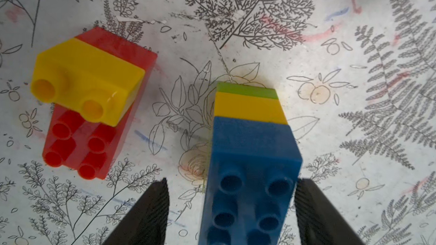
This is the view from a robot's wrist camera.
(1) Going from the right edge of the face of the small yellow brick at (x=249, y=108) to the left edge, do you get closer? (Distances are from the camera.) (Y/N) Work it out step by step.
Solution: Normal (right, down, forward): (0.09, -0.81, -0.57)
Result: Y
